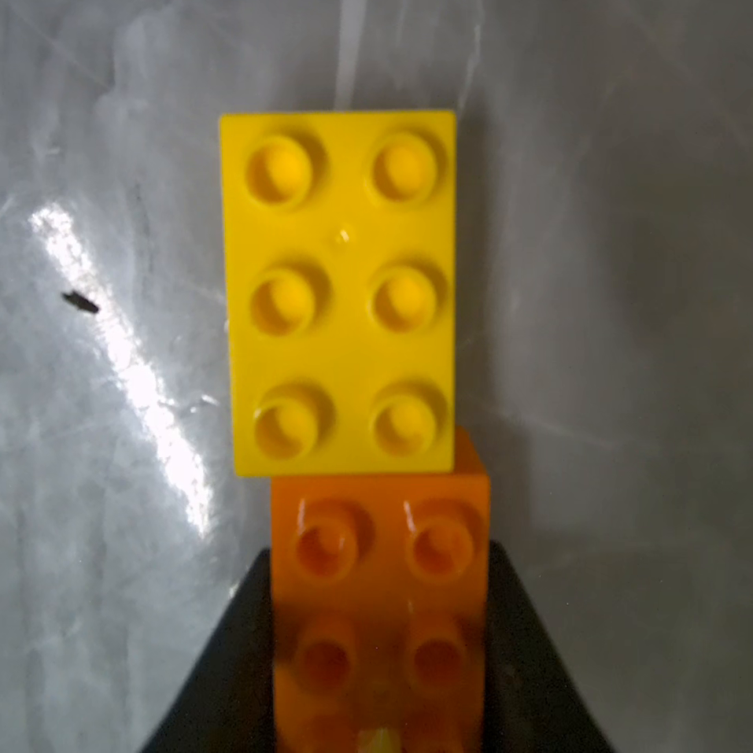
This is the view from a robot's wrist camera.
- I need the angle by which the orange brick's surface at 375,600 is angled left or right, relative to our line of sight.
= Right by 2°.
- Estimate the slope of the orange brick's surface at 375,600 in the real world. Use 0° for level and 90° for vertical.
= 5°.
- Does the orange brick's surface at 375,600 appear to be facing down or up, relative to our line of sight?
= Down.
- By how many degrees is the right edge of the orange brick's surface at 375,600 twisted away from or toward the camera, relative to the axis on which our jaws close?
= 0°.
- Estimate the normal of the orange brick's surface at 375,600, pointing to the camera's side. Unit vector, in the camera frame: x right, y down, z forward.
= (0.04, 0.20, -0.98)
